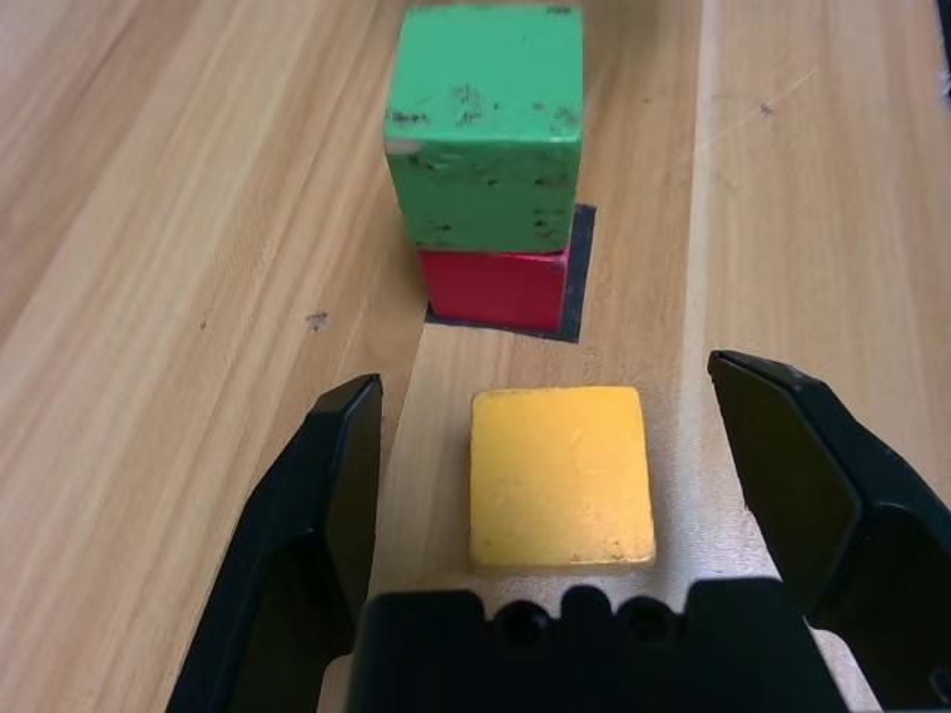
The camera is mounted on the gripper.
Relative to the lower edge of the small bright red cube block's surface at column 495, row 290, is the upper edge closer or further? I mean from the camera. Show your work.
Normal (right, down, forward): [-0.15, 0.89, -0.44]
Result: closer
